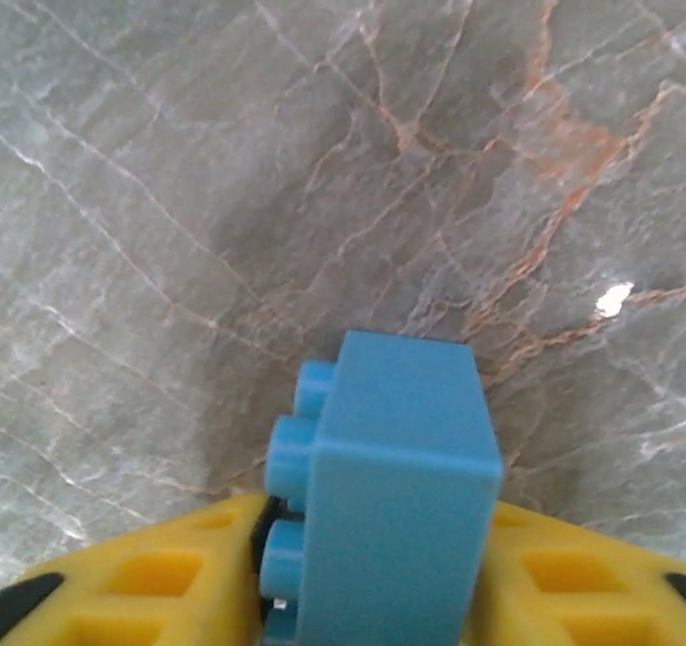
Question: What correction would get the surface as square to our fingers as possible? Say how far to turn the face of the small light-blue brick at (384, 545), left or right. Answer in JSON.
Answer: {"turn": "right", "degrees": 4}

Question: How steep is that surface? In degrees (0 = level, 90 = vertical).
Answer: 3°

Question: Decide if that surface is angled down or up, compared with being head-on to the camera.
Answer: down

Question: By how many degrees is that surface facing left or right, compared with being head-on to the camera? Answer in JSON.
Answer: {"direction": "left", "degrees": 3}

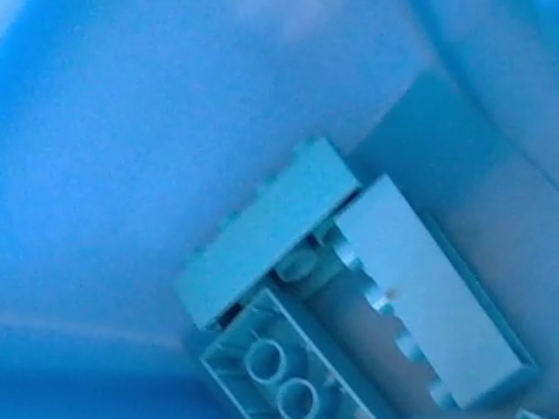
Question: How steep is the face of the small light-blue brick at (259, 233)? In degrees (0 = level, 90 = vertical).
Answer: 1°

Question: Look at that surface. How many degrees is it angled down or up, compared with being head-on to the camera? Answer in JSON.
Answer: {"direction": "up", "degrees": 16}

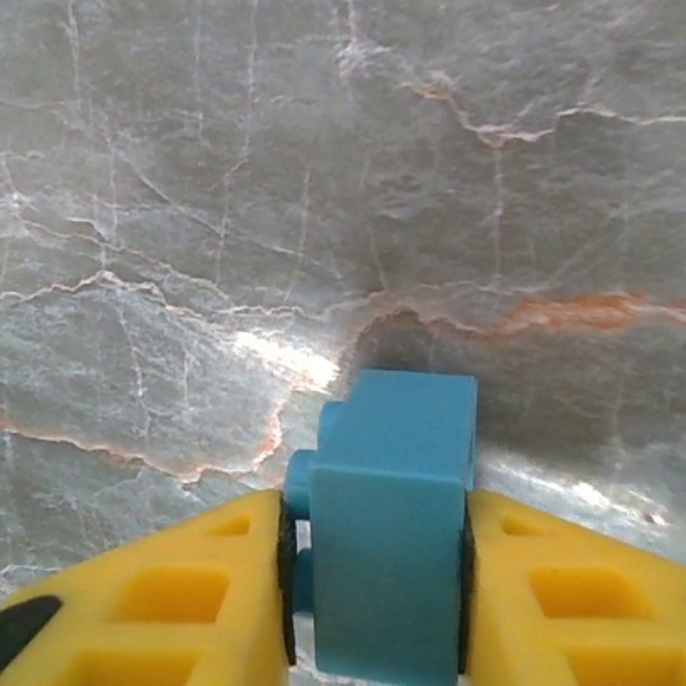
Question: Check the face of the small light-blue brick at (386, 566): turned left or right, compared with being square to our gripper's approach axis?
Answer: left

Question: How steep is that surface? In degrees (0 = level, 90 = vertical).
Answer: 4°

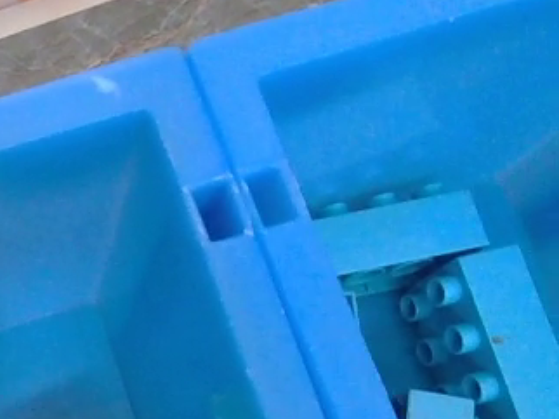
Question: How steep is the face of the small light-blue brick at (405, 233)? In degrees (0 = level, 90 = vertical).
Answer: 1°

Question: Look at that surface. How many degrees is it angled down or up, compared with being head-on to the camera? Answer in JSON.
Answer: {"direction": "up", "degrees": 25}

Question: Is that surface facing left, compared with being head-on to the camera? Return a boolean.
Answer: false

